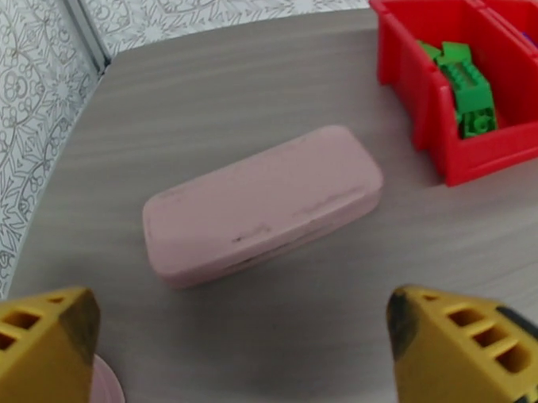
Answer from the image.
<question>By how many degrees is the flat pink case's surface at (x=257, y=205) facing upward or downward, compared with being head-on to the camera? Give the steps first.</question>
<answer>Normal (right, down, forward): [-0.14, -0.54, -0.83]
Result: Upward by 33°.</answer>
